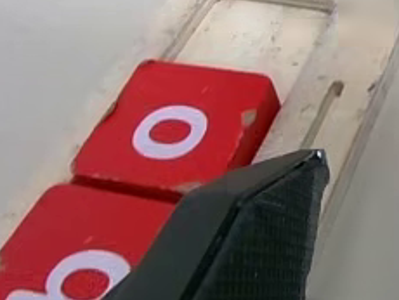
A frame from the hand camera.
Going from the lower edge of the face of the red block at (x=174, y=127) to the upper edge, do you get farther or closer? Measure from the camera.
farther
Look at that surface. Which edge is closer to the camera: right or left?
right
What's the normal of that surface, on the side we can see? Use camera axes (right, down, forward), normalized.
(-0.30, -0.62, -0.73)
